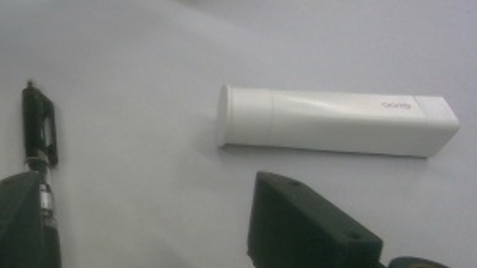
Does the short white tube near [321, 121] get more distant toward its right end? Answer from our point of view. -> yes
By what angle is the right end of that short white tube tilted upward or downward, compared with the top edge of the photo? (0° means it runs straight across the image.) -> downward by 4 degrees
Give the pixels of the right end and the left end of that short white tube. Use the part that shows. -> [458, 130] and [217, 114]
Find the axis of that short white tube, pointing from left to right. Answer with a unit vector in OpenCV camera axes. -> [0.96, 0.08, 0.25]
